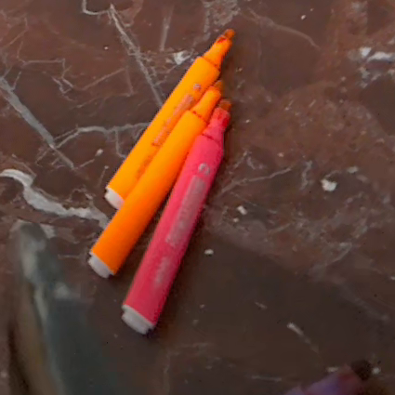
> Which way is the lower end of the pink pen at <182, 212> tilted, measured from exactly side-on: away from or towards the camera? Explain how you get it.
Ends: lower <134, 330>; upper <227, 102>
Axis, upper to lower (right, down, forward): x=-0.42, y=0.86, z=-0.29
Result: towards the camera
